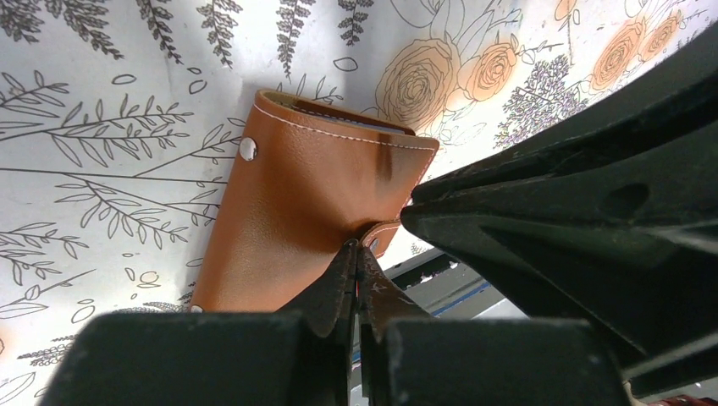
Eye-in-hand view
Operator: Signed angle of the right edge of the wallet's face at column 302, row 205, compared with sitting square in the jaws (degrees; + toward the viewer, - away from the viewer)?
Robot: -27
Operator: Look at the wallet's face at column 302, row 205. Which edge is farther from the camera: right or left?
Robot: Right.
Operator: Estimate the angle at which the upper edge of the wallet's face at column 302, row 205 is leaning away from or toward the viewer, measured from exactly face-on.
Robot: 42 degrees toward.
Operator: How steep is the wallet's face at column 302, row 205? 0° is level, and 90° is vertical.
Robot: 4 degrees.
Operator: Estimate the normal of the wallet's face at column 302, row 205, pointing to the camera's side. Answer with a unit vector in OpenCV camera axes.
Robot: [0.46, 0.62, -0.64]
